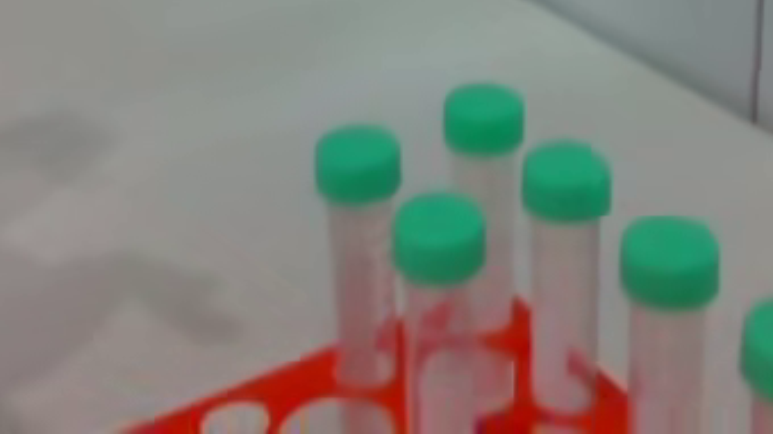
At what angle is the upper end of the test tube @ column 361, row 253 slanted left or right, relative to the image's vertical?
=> 3° left
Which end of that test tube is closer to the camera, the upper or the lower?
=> upper
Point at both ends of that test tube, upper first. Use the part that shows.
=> column 354, row 125 and column 369, row 387
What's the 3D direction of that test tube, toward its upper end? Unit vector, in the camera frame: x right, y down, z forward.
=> x=-0.04, y=-0.70, z=-0.71
